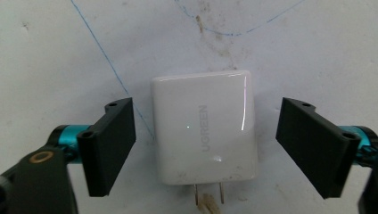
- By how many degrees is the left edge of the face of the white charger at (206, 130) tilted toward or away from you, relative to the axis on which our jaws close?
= 3 deg away
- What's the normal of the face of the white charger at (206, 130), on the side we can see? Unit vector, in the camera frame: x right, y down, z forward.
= (-0.05, -0.01, -1.00)
